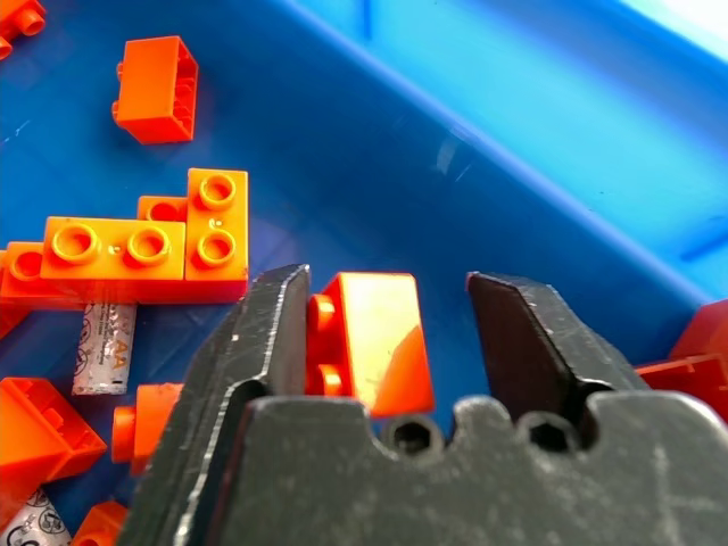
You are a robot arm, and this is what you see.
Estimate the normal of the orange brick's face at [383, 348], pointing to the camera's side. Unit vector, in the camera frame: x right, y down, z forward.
[0.32, -0.38, -0.87]
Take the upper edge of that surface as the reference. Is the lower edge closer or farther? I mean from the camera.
Closer.
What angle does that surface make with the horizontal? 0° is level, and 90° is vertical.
26 deg.
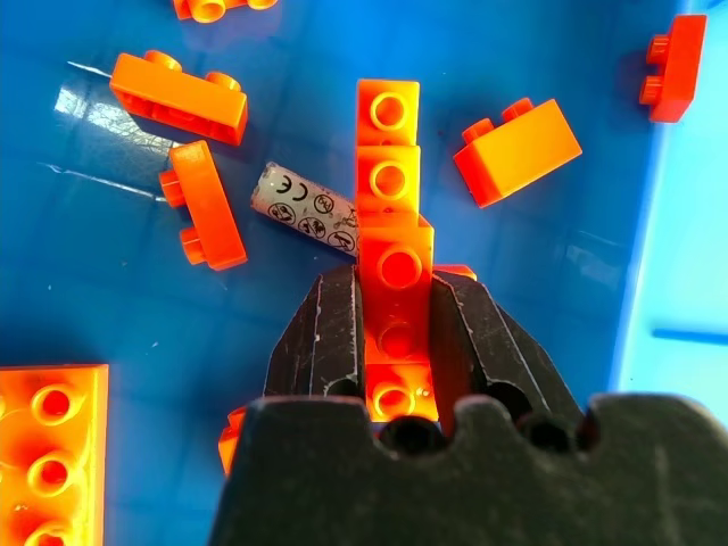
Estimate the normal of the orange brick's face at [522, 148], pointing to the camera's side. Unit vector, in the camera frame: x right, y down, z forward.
[0.24, -0.09, -0.97]
